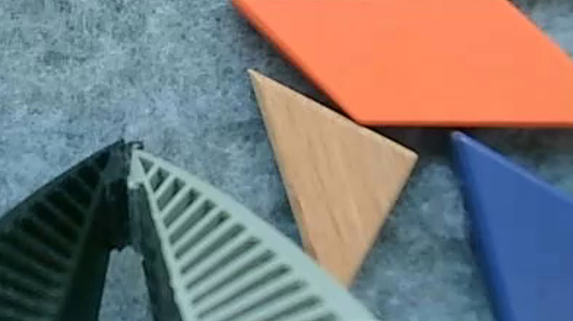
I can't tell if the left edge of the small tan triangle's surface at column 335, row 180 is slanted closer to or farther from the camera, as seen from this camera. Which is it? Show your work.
Normal (right, down, forward): [0.08, 0.06, -1.00]
Result: Closer
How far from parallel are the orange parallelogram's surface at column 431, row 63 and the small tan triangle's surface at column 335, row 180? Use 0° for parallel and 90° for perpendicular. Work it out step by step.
Normal (right, down, forward): [0.07, 0.06, -1.00]
Other normal: [0.08, 0.06, -1.00]
Result: 1 degree
